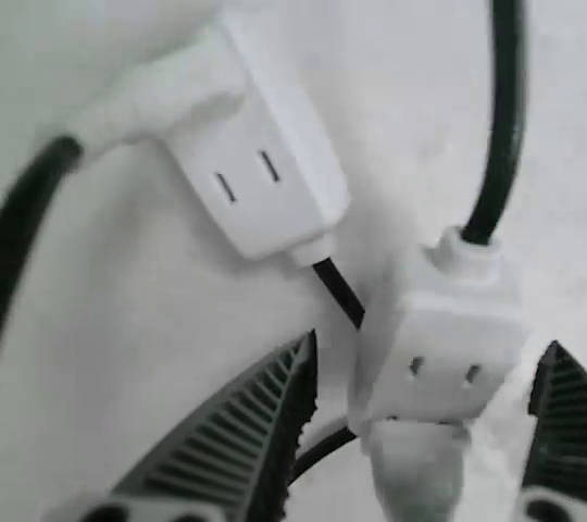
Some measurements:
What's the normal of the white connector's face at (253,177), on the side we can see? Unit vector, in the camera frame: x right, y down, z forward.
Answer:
[-0.23, 0.43, -0.88]
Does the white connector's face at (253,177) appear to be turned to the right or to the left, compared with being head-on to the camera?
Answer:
to the left
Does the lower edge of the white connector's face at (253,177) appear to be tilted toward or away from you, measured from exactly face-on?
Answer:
away from me
